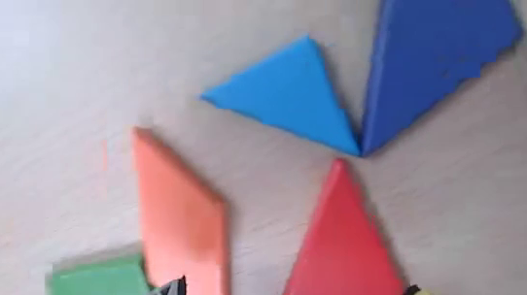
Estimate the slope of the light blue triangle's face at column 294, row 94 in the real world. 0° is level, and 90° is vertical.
3°.
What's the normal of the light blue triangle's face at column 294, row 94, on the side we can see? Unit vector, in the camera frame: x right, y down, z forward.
(-0.02, 0.15, -0.99)
